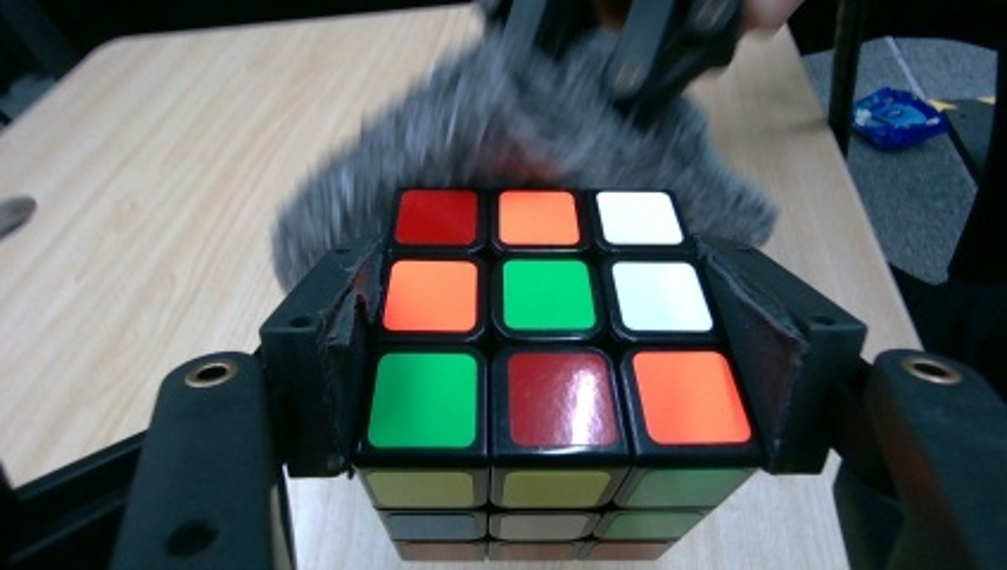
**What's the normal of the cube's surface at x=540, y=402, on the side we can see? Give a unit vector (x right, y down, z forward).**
x=0.01, y=-0.58, z=-0.81

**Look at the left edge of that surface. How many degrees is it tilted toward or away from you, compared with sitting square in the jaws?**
1° toward

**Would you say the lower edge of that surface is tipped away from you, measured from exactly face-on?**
no

